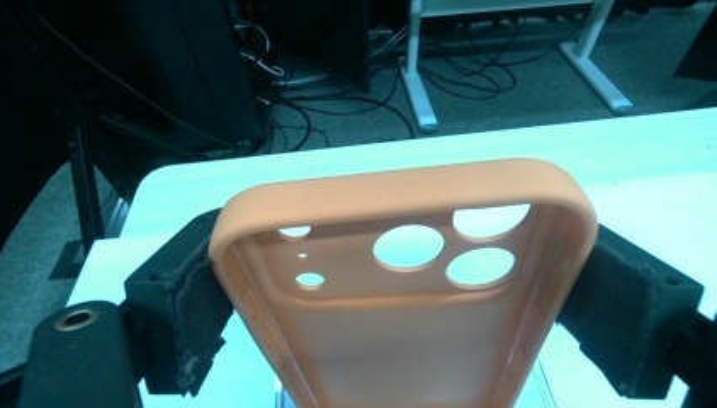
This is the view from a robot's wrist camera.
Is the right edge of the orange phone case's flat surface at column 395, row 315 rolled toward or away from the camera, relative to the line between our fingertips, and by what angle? 0°
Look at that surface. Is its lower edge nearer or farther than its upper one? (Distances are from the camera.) farther
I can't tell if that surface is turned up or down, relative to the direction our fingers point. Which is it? down
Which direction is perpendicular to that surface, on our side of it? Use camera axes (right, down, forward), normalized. [0.00, 0.60, -0.80]
